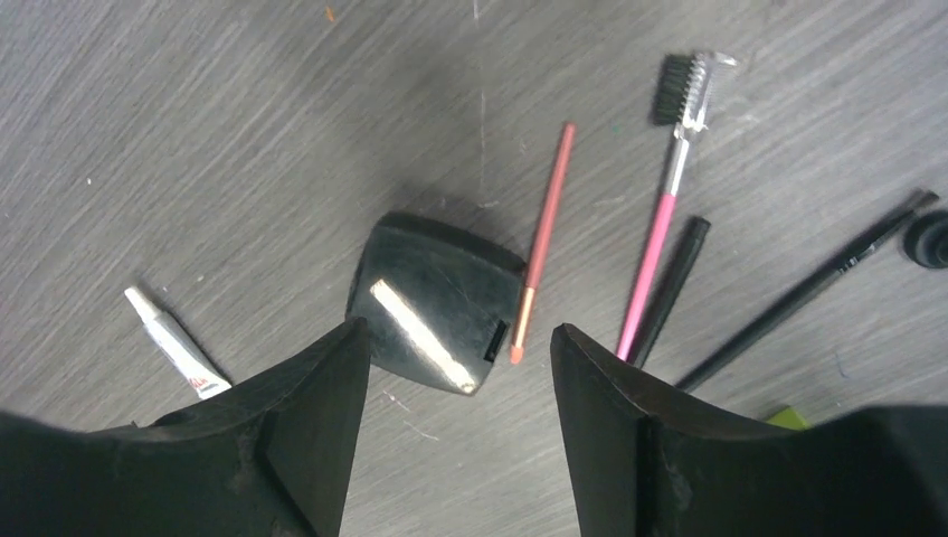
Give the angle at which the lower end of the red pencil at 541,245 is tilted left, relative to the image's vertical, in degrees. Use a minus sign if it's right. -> 14
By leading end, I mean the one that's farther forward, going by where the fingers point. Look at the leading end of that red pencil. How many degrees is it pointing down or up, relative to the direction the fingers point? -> 62 degrees up
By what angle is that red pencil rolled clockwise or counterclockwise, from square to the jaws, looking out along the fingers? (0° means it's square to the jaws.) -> 11 degrees clockwise
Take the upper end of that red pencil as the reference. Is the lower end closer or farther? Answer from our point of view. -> Farther
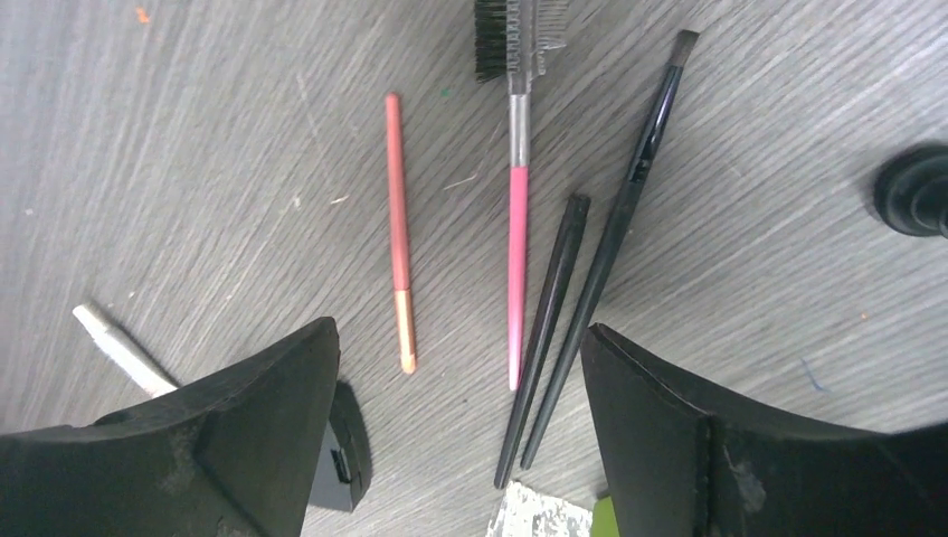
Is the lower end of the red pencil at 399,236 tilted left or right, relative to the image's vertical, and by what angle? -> 3 degrees right
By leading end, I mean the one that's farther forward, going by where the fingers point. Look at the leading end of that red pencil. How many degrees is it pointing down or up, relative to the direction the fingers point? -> 66 degrees up
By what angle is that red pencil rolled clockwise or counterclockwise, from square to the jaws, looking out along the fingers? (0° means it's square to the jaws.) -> 0 degrees
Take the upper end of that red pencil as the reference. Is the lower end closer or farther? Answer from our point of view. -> Farther
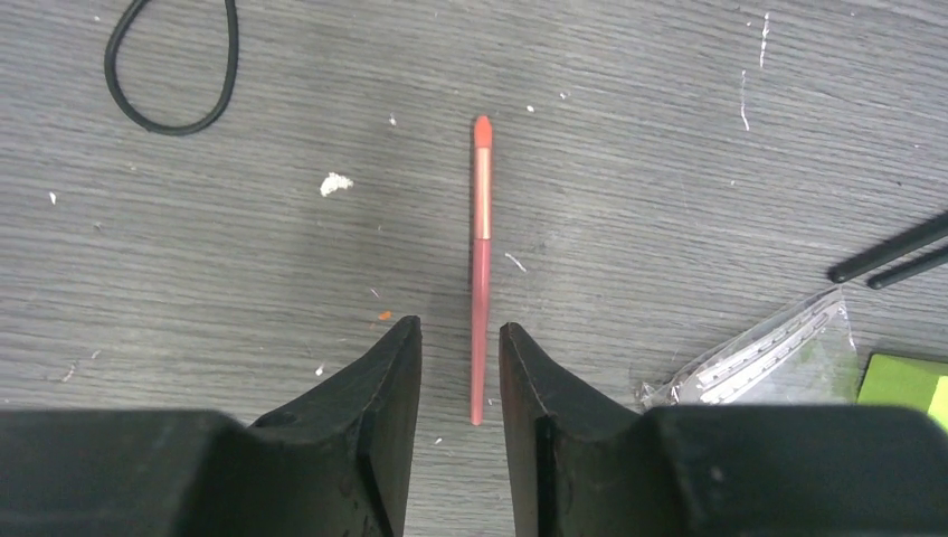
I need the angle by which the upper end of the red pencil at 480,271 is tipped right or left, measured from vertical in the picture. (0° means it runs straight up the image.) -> 1 degree right
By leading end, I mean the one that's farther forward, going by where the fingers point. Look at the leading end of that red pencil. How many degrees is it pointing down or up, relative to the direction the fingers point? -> 50 degrees up
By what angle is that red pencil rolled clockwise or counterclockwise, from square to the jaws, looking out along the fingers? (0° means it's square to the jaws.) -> 1 degree clockwise
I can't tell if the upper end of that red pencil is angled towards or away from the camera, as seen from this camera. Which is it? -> Towards
